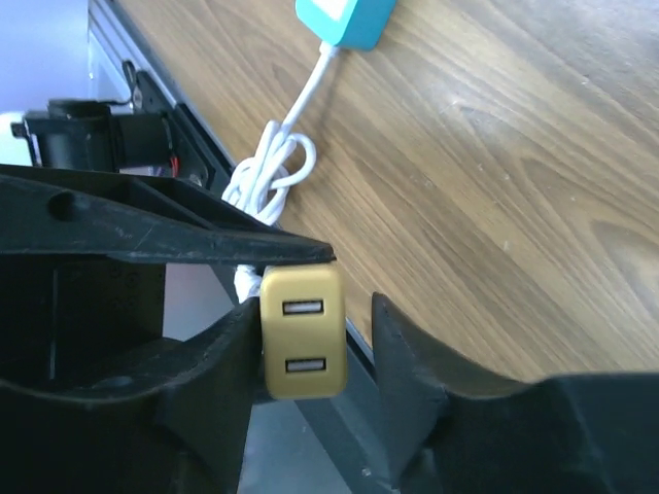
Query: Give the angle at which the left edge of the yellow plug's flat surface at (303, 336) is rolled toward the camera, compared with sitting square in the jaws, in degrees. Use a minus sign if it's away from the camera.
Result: 5
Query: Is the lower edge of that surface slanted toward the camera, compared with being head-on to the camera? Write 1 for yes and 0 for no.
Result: 0
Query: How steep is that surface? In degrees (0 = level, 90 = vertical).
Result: 52 degrees
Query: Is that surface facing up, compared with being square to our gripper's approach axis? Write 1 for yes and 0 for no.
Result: 1
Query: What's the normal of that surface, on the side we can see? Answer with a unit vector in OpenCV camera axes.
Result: x=0.08, y=0.10, z=-0.99
